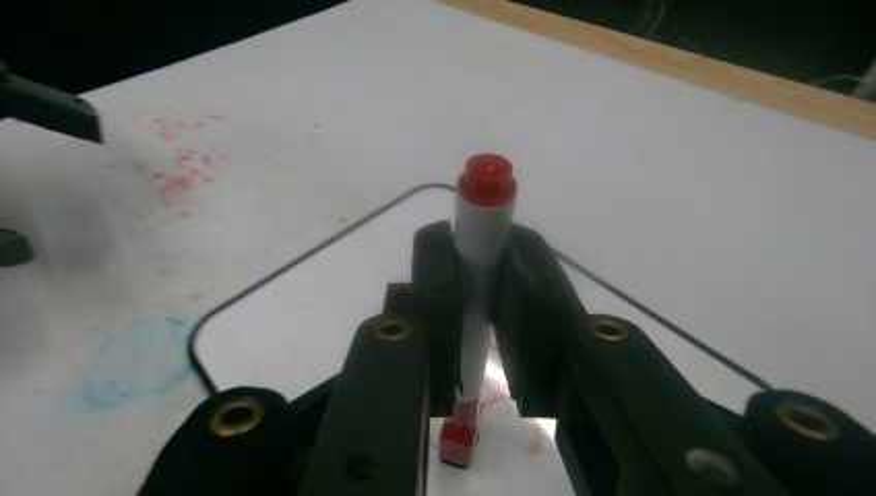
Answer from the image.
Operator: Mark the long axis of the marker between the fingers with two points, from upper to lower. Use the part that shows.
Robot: (492, 154) and (461, 466)
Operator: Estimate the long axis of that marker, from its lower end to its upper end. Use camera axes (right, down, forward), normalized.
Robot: (0.03, -0.84, -0.54)
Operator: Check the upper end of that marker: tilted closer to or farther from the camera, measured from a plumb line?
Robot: Farther
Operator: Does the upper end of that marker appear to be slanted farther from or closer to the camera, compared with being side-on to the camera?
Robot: Closer
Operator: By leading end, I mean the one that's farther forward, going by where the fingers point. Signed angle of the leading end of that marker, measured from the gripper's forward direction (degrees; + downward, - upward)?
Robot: 75
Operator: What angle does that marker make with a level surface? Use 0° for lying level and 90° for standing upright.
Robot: 75 deg
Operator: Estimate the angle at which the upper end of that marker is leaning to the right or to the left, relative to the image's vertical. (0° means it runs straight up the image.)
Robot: 6 deg right
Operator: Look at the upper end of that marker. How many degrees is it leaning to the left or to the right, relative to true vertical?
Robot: 3 deg right
